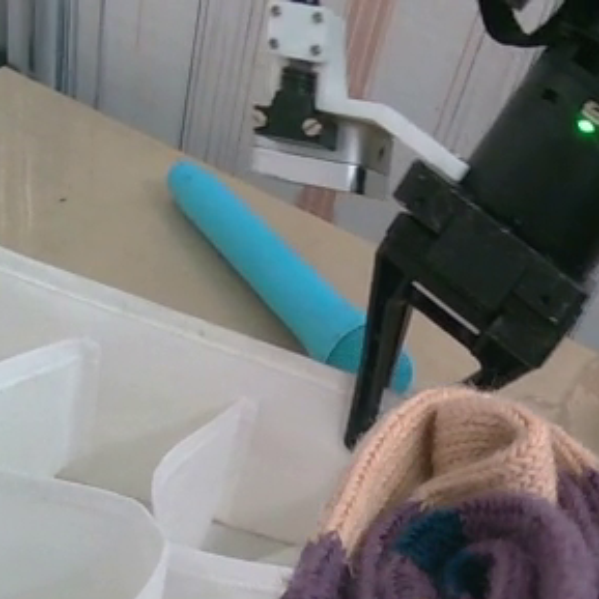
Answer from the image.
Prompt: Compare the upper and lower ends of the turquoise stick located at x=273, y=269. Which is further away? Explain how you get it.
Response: Ends: lower x=363, y=363; upper x=174, y=165
Axis, upper to lower (right, down, forward): x=0.49, y=0.51, z=-0.71
Result: the upper end

